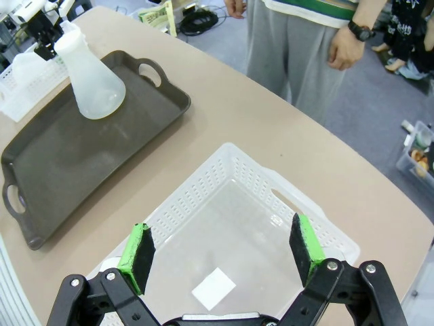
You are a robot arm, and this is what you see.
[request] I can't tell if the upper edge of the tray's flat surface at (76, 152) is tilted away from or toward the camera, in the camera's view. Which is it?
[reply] away from the camera
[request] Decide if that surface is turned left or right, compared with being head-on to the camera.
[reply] left
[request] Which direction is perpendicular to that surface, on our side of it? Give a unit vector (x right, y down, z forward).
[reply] [-0.08, -0.44, -0.89]
